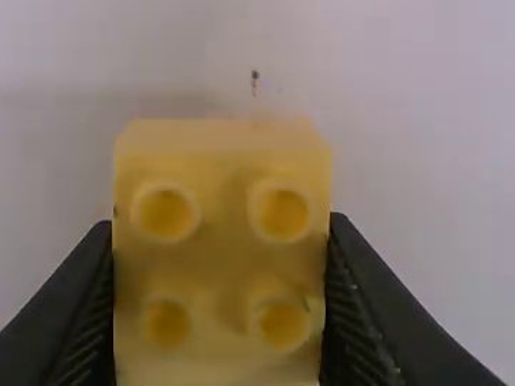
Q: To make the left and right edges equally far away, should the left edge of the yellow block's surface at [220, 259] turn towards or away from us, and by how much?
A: turn it away from us by 2°
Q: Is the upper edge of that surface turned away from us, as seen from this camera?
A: no
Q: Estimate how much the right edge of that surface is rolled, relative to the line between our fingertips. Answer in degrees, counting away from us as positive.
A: 1
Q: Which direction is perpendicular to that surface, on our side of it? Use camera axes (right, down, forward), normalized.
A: (0.09, 0.26, -0.96)
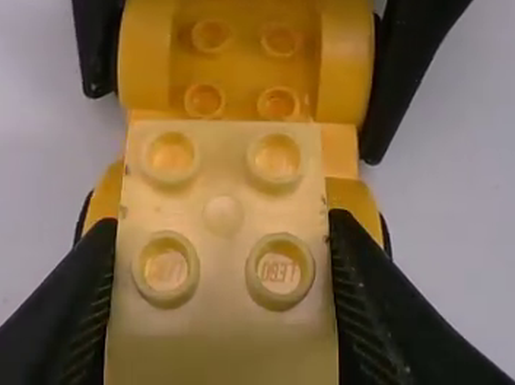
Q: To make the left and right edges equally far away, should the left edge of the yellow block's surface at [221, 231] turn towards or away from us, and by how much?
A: 0°
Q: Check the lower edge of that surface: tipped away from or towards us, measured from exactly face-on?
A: towards
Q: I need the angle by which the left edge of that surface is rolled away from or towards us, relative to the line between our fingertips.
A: 0°
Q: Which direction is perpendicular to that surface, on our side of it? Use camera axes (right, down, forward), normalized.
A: (0.05, -0.28, -0.96)
